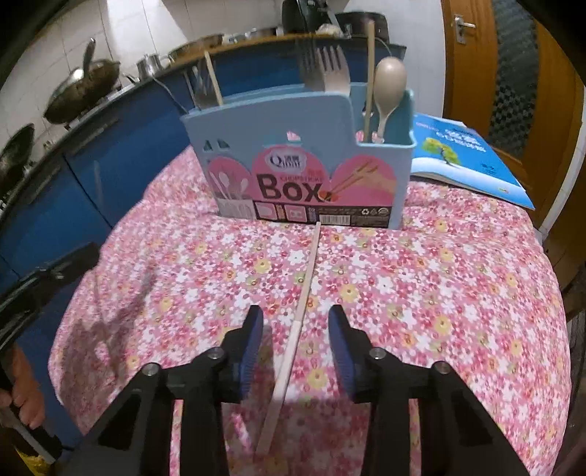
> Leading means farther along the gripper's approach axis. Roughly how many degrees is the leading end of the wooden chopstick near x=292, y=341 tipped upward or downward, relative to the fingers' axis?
Upward by 40°
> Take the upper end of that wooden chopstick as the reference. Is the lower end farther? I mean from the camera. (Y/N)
N
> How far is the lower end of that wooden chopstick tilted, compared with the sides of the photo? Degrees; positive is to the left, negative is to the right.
14
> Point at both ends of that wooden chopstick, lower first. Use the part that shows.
x=261, y=456 and x=320, y=222
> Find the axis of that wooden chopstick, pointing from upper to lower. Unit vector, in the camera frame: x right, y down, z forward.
(-0.23, 0.75, -0.62)
